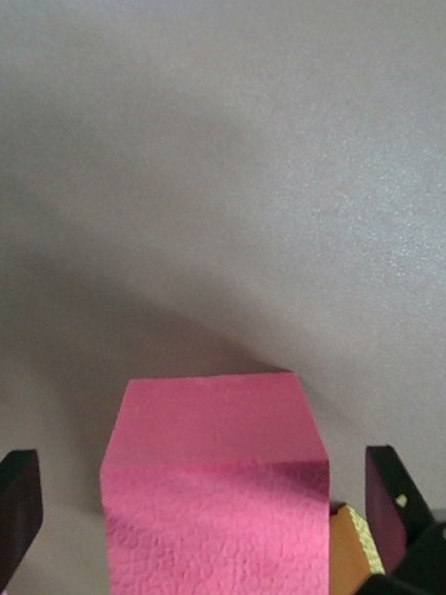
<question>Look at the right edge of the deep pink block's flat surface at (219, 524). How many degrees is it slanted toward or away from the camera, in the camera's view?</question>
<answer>away by 1 degree</answer>
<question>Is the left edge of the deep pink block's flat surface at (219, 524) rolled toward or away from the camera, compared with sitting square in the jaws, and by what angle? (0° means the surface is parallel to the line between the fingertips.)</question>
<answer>toward by 2 degrees</answer>
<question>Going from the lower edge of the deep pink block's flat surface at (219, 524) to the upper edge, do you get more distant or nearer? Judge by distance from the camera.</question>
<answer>nearer</answer>
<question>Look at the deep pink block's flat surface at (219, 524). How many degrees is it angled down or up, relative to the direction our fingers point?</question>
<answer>down by 1 degree</answer>
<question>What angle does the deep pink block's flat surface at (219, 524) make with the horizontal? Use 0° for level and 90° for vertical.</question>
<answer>3 degrees</answer>
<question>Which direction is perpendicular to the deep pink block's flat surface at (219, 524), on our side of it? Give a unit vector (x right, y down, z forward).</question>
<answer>(0.02, 0.21, -0.98)</answer>
